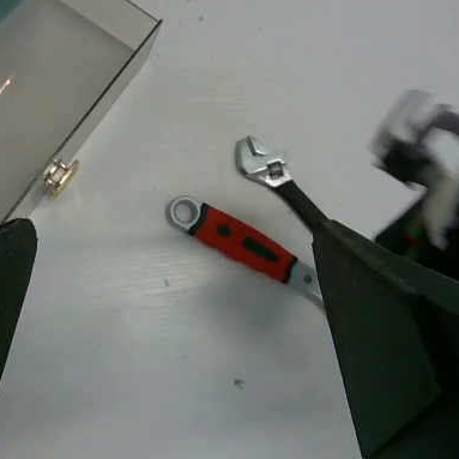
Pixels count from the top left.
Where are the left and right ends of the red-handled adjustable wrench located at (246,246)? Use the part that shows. (169,203) and (328,290)
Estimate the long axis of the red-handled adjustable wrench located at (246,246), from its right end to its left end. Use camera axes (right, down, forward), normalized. (-0.86, -0.47, -0.20)
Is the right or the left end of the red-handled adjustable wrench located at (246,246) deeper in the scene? Right
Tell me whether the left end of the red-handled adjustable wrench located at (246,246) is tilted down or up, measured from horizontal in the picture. Up
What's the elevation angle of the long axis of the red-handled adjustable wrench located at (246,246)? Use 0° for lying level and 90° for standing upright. 0 deg
